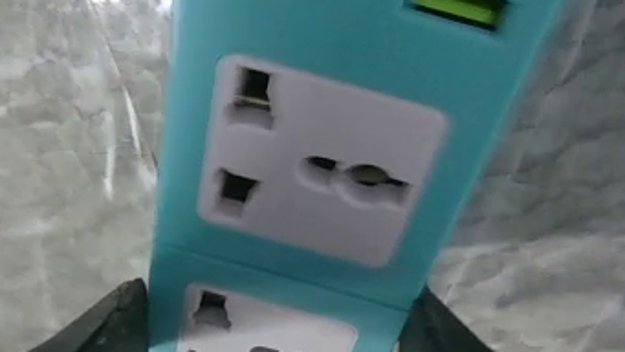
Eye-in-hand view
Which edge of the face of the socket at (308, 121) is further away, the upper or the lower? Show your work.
Normal (right, down, forward): x=-0.16, y=0.59, z=-0.80
Result: Lower
